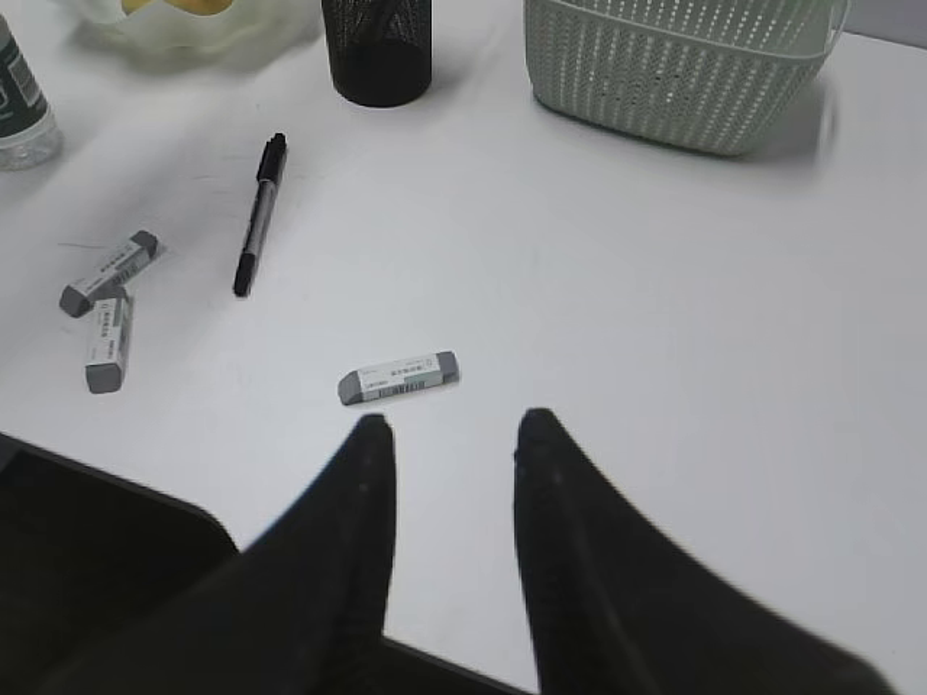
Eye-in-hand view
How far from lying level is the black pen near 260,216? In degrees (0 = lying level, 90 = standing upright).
0 degrees

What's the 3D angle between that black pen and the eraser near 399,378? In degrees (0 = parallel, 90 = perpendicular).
72 degrees

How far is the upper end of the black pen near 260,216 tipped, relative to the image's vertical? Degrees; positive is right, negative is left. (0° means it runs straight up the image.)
14

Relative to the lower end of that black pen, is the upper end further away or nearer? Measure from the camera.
further away

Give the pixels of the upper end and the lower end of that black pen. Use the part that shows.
281,134 and 240,297

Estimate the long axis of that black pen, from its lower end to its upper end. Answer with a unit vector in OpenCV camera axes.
(0.02, -0.84, 0.54)

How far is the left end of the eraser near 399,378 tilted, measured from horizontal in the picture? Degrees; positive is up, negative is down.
-13

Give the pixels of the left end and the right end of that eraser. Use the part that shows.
338,392 and 458,364

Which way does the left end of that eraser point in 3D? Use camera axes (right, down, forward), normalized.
(-0.96, 0.22, -0.19)

